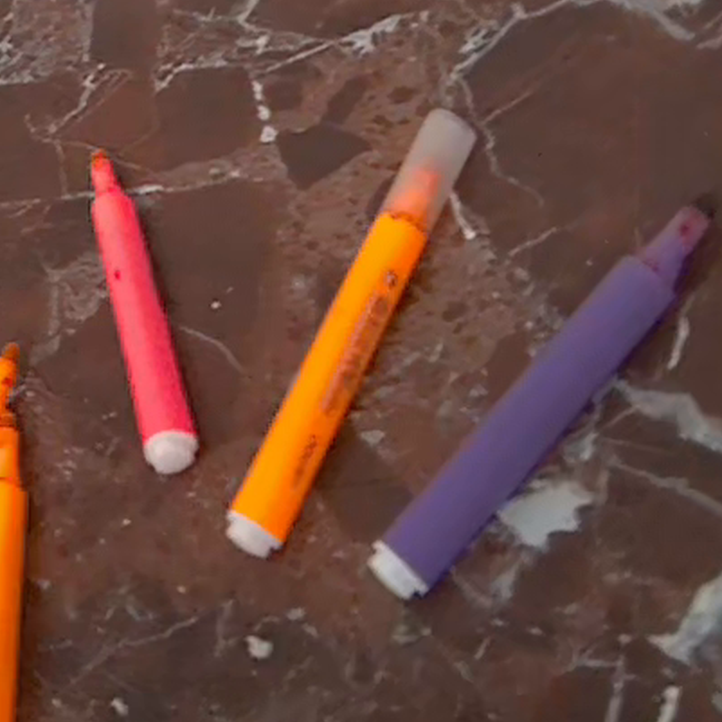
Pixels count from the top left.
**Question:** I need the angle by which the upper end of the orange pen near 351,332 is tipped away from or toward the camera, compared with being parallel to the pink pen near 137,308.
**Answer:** toward by 17°

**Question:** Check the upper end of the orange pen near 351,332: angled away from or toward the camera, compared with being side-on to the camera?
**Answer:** away

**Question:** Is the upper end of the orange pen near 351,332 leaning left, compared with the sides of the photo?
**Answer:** no

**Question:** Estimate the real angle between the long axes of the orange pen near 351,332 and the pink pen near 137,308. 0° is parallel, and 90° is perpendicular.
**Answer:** 46°

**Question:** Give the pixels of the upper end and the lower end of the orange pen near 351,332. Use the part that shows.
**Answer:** 456,116 and 245,549

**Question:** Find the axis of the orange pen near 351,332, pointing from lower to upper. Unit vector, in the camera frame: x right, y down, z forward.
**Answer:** (0.44, -0.85, 0.30)

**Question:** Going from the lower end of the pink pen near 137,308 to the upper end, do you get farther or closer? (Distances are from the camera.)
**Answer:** farther

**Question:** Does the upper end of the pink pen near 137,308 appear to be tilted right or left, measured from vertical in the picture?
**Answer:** left

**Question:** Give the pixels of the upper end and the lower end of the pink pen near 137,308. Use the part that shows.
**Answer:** 100,151 and 177,473

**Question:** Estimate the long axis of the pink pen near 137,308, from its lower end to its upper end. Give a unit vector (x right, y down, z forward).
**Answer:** (-0.29, -0.77, 0.56)

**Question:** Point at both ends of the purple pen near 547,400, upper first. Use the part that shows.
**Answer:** 714,204 and 388,588

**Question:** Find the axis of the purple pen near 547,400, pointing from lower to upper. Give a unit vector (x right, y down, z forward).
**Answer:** (0.66, -0.74, 0.15)

